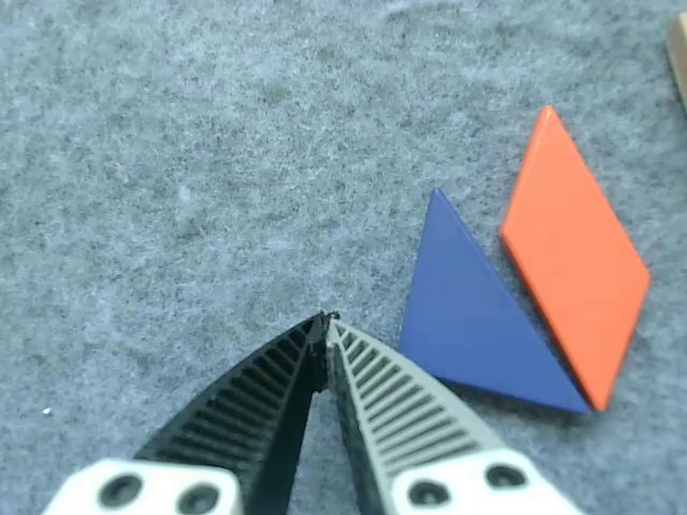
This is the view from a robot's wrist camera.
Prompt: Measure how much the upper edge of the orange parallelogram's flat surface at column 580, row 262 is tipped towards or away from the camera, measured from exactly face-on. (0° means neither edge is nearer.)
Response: Away by 3°.

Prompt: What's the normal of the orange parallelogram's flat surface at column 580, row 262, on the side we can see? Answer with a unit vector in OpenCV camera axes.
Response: (-0.15, -0.06, -0.99)

